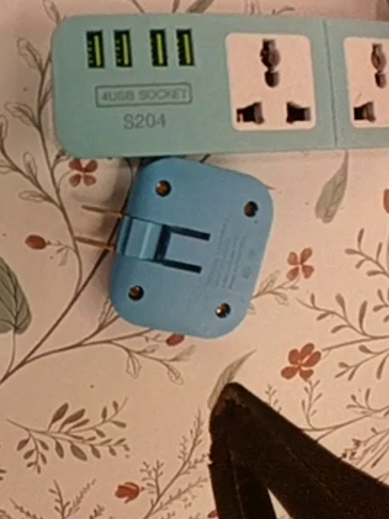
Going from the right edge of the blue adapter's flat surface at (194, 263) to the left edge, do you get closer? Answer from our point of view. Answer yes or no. Yes
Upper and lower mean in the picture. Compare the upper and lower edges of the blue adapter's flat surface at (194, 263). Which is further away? The lower edge
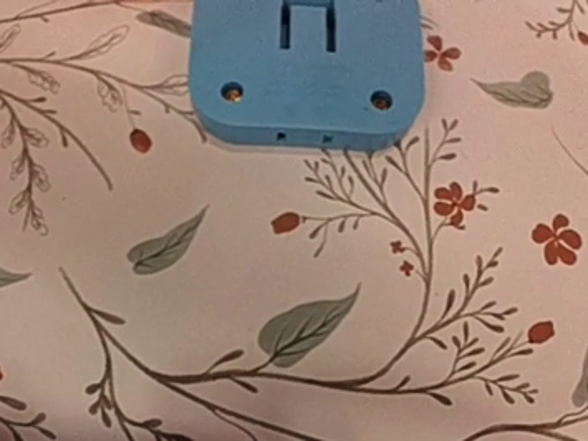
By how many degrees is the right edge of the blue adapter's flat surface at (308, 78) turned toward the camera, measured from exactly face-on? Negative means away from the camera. -5
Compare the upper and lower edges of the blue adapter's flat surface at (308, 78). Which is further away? The upper edge
